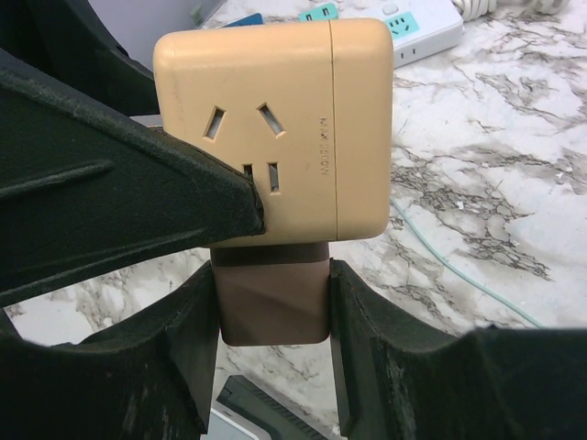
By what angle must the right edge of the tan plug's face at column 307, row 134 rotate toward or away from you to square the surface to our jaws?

0 degrees

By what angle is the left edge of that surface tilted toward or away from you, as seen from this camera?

2 degrees toward

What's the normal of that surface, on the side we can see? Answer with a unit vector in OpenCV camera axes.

[-0.01, 0.29, -0.96]

